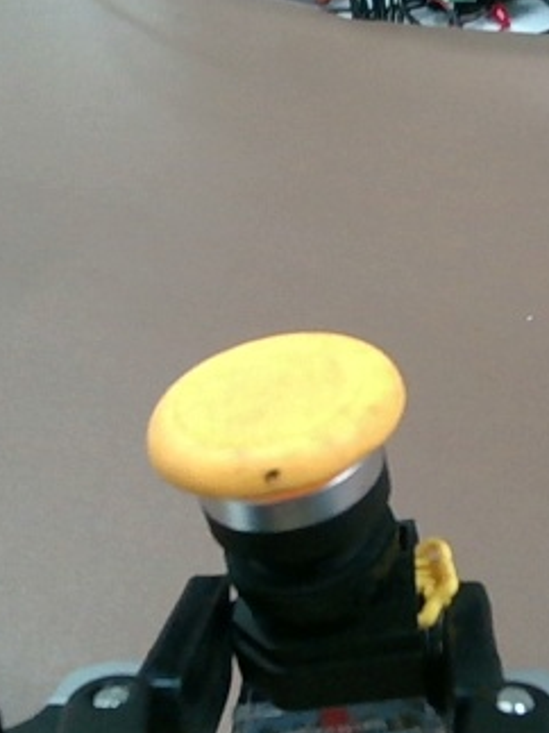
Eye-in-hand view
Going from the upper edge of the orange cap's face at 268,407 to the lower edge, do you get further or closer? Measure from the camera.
Closer.

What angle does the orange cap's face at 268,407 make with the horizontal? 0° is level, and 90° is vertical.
9°.

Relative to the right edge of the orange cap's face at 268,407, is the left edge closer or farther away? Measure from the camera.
Farther away.

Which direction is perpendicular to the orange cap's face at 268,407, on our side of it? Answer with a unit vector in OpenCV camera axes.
x=-0.19, y=-0.81, z=-0.56

